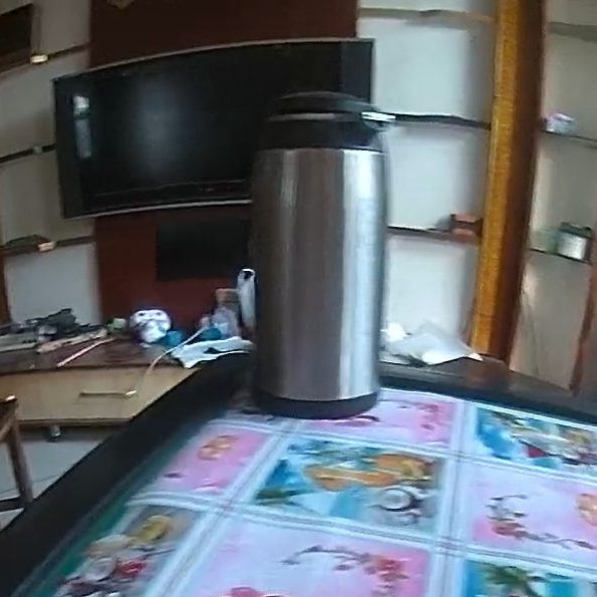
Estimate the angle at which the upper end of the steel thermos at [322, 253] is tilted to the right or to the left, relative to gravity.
2° right

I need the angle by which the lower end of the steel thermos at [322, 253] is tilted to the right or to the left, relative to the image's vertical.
4° left

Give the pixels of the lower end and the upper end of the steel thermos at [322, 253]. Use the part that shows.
[311, 418] and [334, 93]

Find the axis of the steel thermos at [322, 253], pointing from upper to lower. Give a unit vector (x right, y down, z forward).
(-0.05, 0.99, 0.14)

